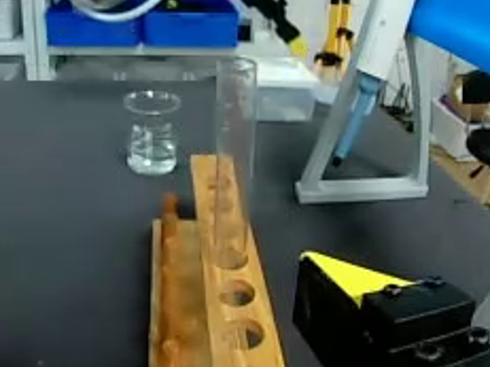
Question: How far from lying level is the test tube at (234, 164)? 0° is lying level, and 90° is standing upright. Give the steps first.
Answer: Ends: upper (236, 60); lower (228, 268)
Axis, lower to upper (right, down, forward): (0.05, -0.85, -0.53)
Up: (0.09, -0.85, -0.52)
Result: 87°.

